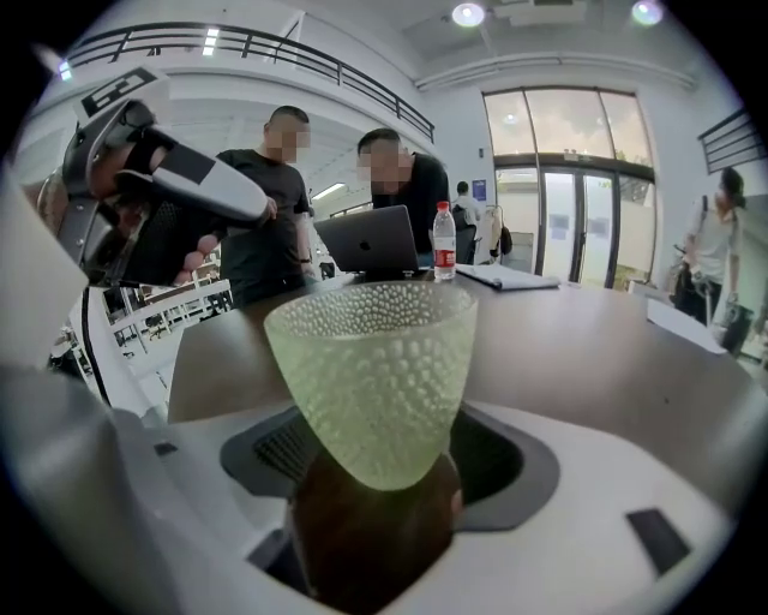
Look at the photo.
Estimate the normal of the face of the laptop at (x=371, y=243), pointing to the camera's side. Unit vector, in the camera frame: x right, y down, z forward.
(-0.30, 0.79, -0.53)
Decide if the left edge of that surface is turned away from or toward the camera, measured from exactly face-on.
Away.
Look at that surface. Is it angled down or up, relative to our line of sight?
Down.
